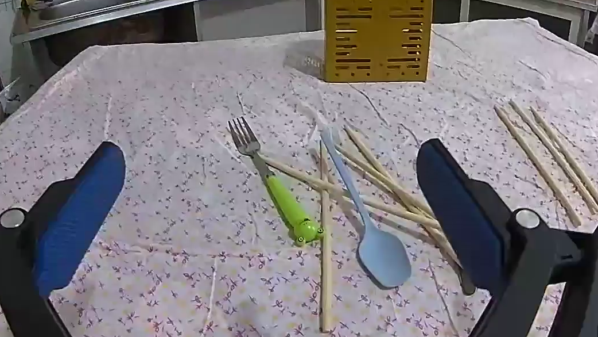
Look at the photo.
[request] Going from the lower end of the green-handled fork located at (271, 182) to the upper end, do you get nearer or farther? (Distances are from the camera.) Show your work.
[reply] Ends: upper (232, 119); lower (312, 242)
Axis, lower to upper (right, down, forward): (-0.42, -0.52, 0.75)
Result: farther
